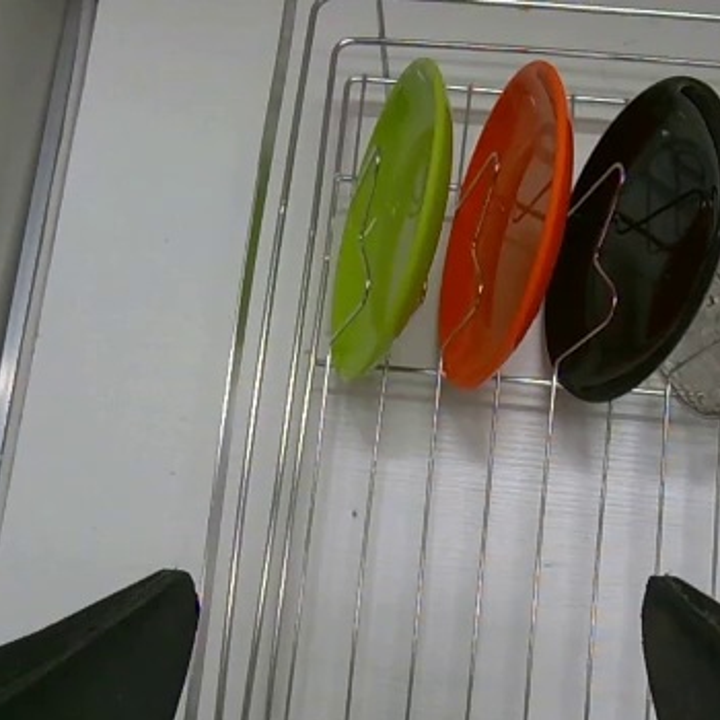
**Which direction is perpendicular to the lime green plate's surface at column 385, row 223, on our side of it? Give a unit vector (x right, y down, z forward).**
(-0.94, -0.20, -0.28)

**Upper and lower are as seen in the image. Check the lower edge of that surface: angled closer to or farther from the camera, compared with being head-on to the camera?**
Closer

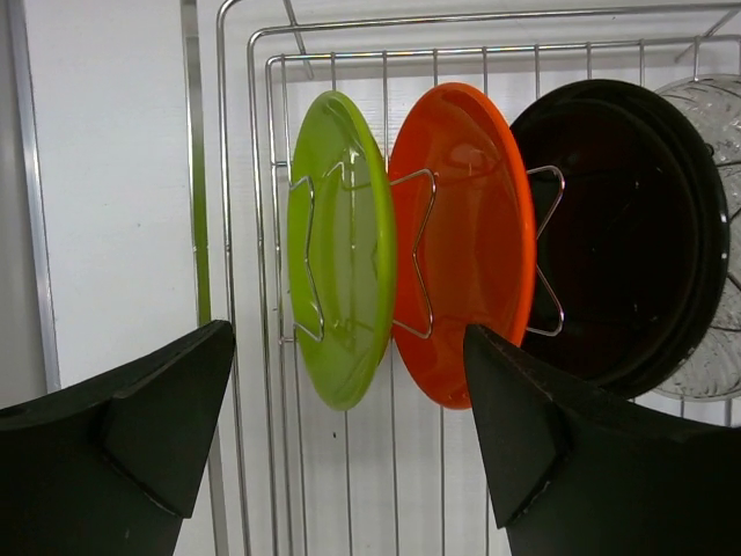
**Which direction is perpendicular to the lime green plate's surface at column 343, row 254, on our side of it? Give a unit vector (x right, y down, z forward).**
(-0.90, 0.06, -0.43)

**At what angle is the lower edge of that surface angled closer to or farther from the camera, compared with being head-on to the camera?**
Farther by 6 degrees

